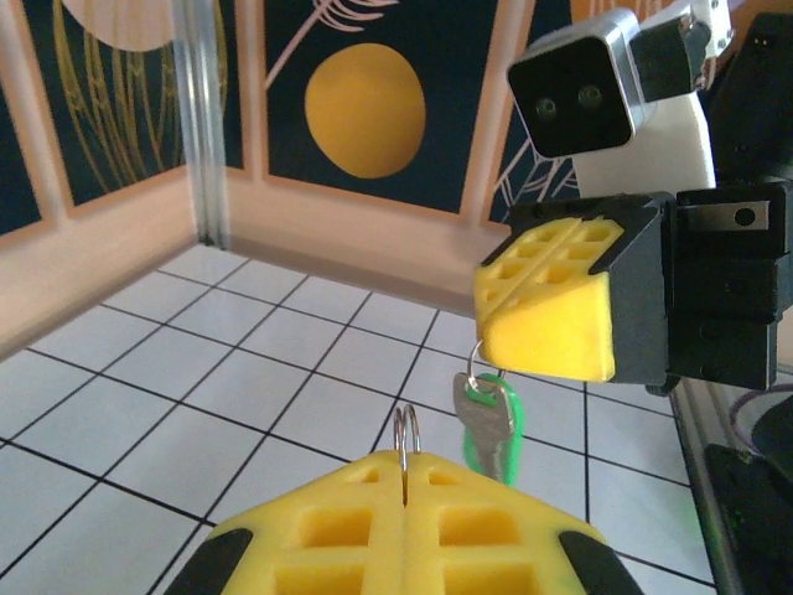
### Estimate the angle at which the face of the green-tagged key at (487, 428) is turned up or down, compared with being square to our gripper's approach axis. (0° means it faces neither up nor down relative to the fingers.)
2° down.

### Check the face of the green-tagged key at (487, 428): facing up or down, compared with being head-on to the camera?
Down.

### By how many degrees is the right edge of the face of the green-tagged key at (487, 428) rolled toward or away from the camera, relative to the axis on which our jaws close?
43° toward.

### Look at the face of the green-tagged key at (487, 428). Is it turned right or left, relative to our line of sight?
Left.

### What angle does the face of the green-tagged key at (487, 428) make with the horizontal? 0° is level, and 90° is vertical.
89°.

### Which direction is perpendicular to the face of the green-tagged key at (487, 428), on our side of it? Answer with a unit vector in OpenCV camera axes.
(-0.69, 0.34, -0.64)

